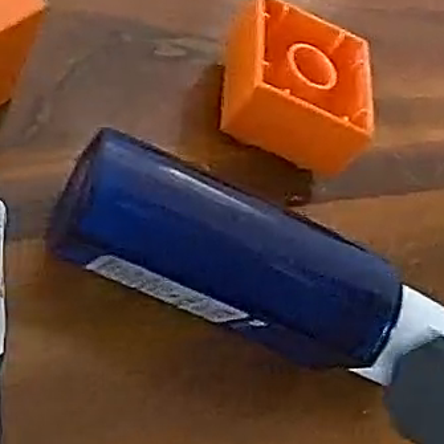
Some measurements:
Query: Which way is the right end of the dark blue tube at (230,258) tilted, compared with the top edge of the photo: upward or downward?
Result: downward
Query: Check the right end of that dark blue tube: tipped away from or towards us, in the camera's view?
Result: away from us
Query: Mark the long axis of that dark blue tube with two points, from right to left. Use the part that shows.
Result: (390,338) and (65,183)
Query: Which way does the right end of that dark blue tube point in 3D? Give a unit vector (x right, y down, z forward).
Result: [0.87, 0.40, 0.29]
